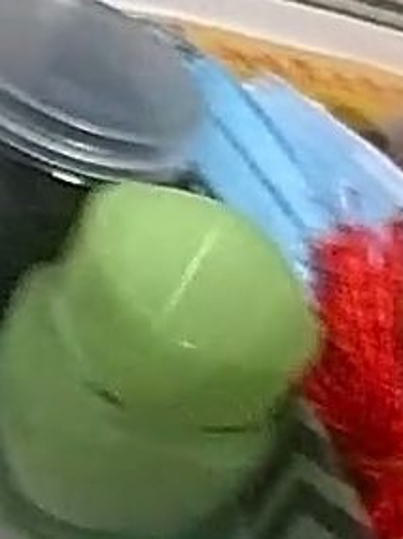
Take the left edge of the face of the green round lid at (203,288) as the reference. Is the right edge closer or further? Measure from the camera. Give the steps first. Normal (right, down, forward): x=0.49, y=-0.65, z=-0.58
Result: further
